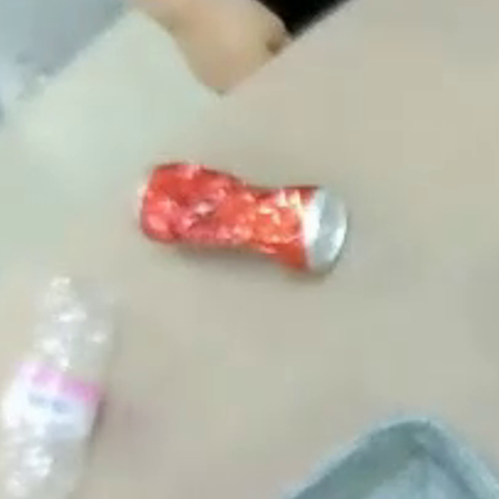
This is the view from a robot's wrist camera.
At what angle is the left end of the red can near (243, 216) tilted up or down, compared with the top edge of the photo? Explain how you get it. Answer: Ends: left (140, 197); right (346, 236)
Result: Up by 11°
